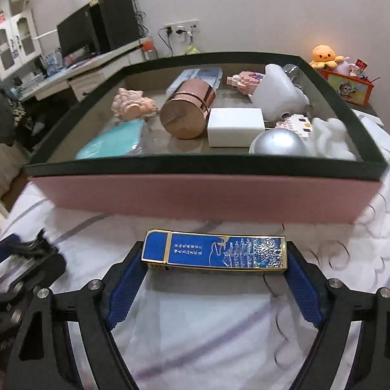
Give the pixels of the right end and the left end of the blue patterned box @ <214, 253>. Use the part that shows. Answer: <287, 255> and <142, 245>
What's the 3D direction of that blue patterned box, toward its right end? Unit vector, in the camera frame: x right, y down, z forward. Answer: x=0.99, y=0.07, z=-0.12
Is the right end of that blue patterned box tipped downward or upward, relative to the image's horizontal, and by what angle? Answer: down by 4°
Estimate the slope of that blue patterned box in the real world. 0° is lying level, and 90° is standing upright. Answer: 6°
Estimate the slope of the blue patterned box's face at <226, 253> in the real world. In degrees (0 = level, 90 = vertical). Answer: 7°
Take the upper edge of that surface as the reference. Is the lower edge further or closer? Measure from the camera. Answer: closer
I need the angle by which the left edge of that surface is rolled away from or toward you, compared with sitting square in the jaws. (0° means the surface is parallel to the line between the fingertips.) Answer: toward by 1°
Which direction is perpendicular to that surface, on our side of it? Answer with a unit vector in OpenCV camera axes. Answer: x=-0.05, y=-0.59, z=-0.81
